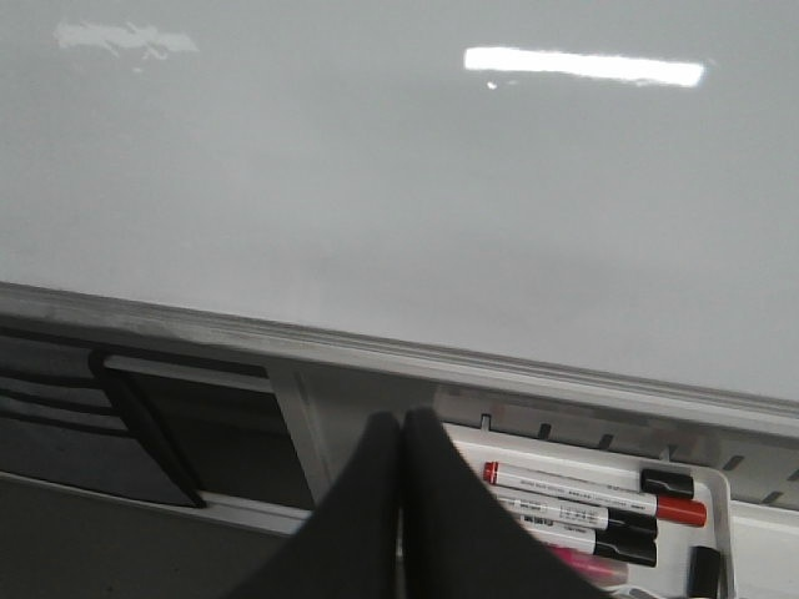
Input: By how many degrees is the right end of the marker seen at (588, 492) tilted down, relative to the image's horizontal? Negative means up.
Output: 12
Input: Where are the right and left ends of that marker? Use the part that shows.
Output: (706, 516) and (483, 471)
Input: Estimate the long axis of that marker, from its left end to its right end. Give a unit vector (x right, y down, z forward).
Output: (0.97, 0.15, -0.17)
